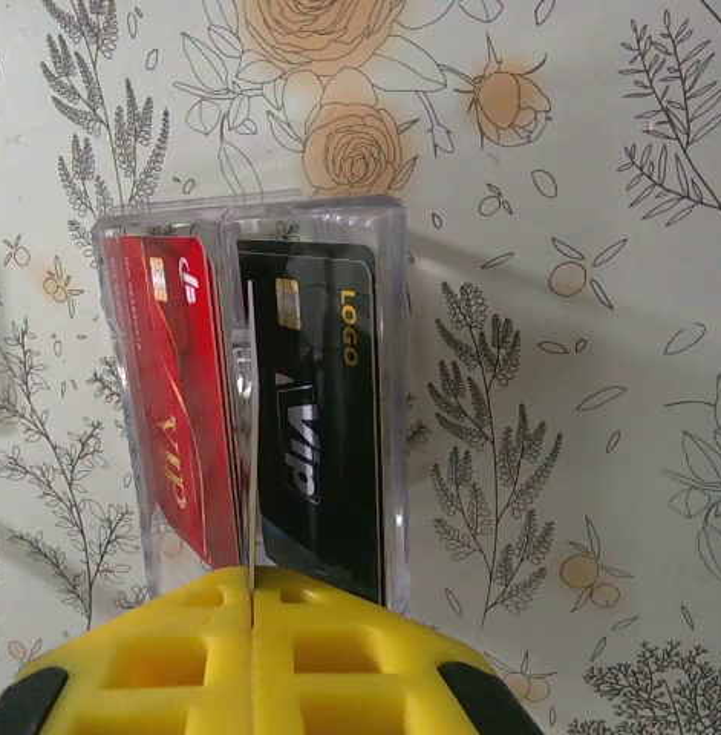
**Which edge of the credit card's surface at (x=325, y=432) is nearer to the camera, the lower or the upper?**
Upper

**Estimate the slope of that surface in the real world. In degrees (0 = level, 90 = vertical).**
35°

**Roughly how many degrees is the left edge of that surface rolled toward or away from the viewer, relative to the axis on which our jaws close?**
Away by 48°

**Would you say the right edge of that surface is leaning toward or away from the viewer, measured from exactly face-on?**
Toward

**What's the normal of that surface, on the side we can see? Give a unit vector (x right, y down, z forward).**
[-0.60, 0.27, -0.75]

